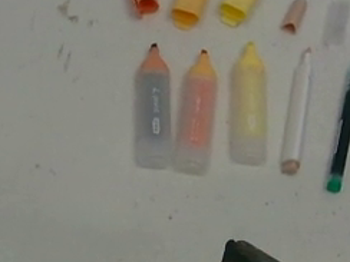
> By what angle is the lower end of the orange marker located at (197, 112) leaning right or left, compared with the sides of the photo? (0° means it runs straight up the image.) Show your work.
Ends: lower (191, 173); upper (204, 50)
Result: Left by 6°.
